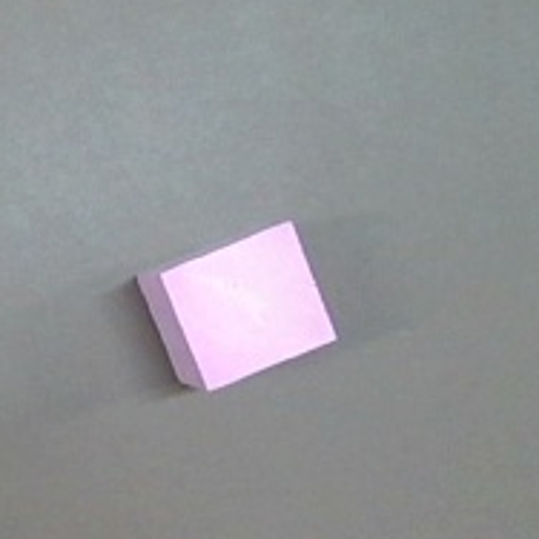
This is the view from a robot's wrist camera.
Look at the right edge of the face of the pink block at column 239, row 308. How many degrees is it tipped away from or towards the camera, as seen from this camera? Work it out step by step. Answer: Normal (right, down, forward): x=0.28, y=-0.03, z=-0.96
Result: Away by 15 degrees
